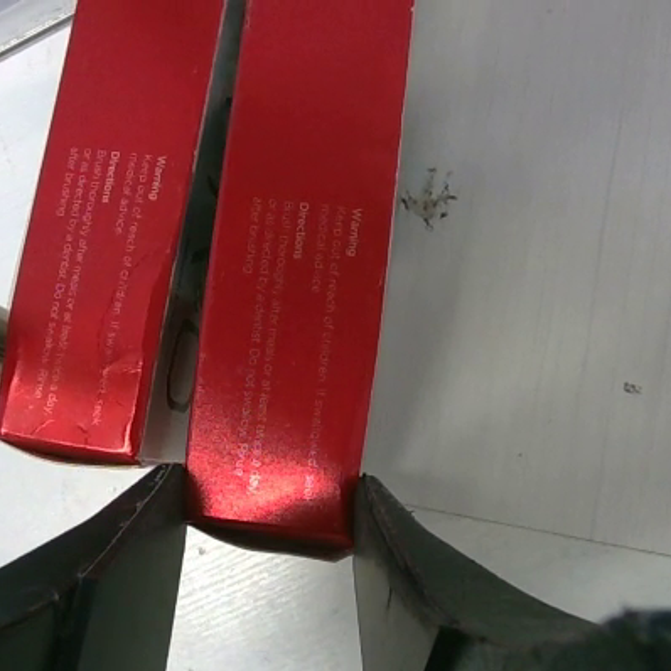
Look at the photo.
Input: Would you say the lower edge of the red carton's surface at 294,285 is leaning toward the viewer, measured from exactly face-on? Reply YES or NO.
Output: YES
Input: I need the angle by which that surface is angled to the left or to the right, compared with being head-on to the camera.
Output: 6° to the left
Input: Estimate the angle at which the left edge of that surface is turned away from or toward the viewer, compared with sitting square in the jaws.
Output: 6° away from the viewer
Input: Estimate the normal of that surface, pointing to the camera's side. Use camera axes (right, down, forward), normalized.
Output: (-0.04, -0.19, -0.98)
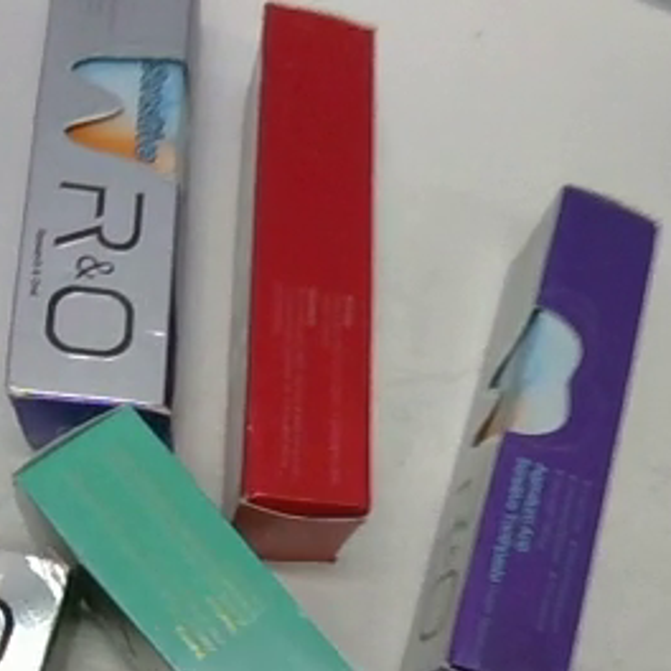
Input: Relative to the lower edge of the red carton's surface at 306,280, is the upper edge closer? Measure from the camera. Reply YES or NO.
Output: NO
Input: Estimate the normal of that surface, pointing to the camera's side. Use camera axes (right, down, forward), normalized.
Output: (0.20, -0.52, -0.83)
